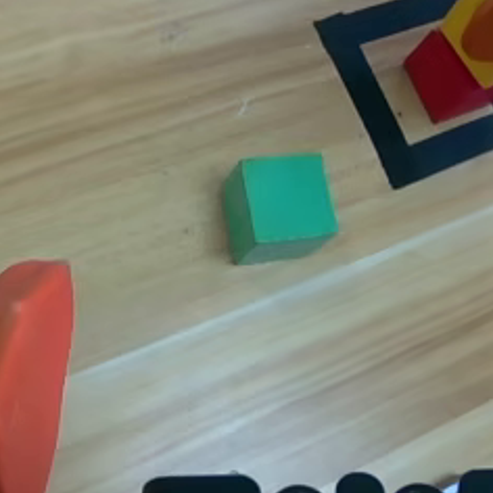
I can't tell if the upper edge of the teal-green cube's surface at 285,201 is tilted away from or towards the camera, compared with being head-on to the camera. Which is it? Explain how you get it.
Normal (right, down, forward): x=0.25, y=-0.27, z=-0.93
Result: Away.
